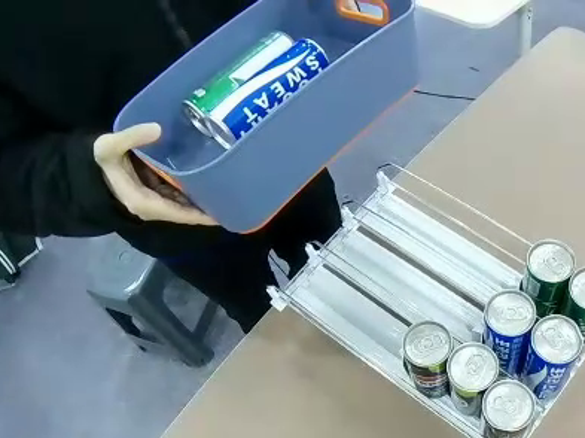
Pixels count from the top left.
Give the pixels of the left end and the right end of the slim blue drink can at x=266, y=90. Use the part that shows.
x=212, y=135 and x=321, y=48

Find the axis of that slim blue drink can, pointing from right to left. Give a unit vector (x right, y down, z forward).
x=-0.69, y=0.68, z=-0.25

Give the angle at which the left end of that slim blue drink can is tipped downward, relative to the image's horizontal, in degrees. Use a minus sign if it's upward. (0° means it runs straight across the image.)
39

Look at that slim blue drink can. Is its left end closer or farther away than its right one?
Closer.

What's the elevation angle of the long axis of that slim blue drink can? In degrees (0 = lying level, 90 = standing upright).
1 degree.

